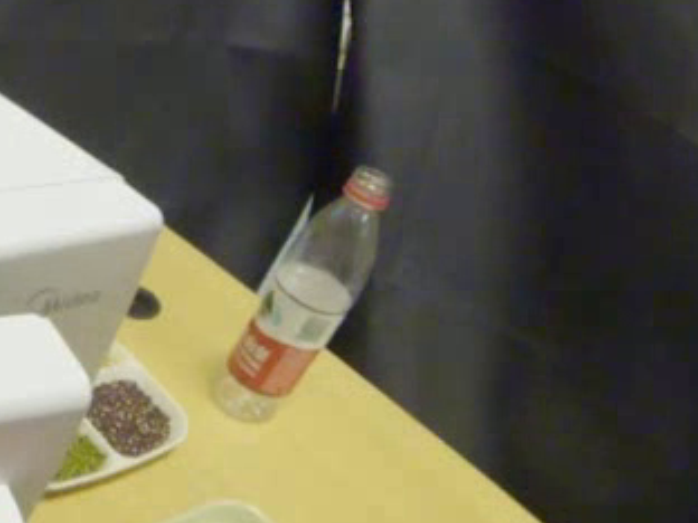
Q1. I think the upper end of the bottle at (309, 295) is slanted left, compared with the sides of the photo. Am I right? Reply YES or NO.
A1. NO

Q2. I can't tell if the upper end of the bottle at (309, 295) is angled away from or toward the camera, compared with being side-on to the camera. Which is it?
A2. toward

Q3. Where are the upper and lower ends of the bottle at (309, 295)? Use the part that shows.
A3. (373, 167) and (233, 416)

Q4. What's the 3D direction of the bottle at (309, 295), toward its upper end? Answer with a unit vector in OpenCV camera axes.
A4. x=0.43, y=-0.86, z=-0.29

